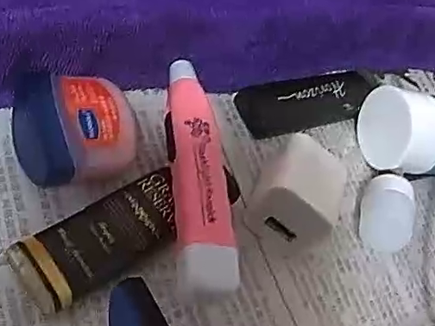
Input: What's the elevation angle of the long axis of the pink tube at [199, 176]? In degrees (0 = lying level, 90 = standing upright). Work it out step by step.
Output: Ends: lower [211, 294]; upper [179, 60]
Axis, upper to lower (right, down, forward): (0.14, 0.80, -0.58)
Up: (0.45, -0.53, -0.72)
Result: 4 degrees.
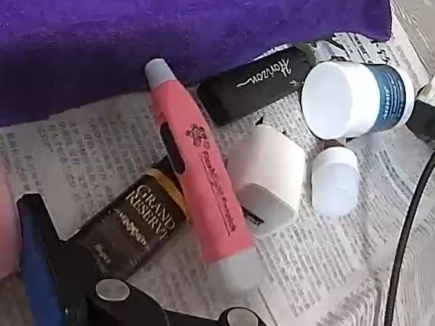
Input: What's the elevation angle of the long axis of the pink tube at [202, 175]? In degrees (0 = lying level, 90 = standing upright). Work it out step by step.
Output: Ends: lower [242, 293]; upper [152, 60]
Axis, upper to lower (right, down, forward): (0.40, 0.88, -0.25)
Up: (0.52, -0.43, -0.74)
Result: 1 degree.
